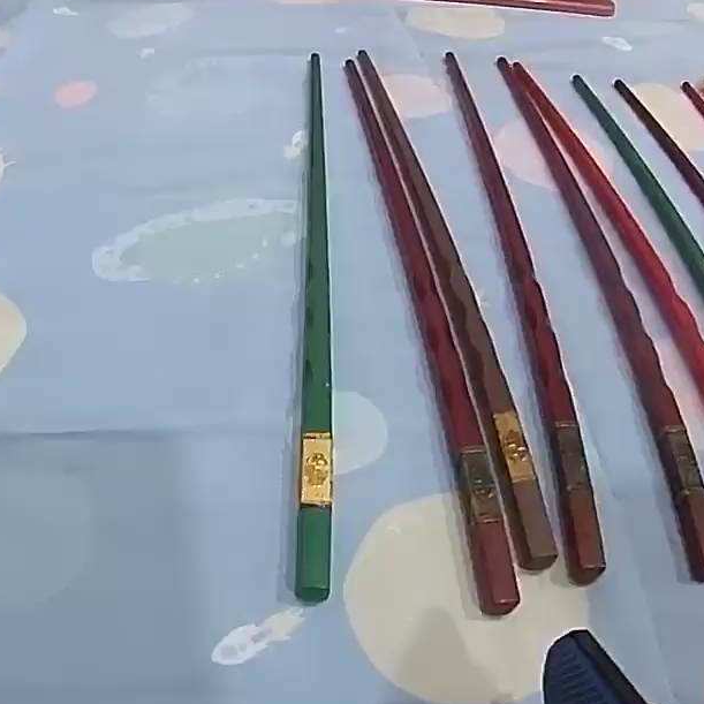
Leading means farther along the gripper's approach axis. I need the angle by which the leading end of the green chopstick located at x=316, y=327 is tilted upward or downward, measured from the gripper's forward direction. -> 40° up
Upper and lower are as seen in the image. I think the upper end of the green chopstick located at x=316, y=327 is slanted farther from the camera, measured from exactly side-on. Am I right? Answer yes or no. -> yes
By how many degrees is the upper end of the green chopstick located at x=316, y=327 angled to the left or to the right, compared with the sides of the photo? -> 0°
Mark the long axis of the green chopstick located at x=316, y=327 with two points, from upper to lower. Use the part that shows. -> x=313, y=53 and x=312, y=602
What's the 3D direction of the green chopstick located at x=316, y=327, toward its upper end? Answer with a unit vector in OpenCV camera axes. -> x=-0.03, y=-0.75, z=0.66
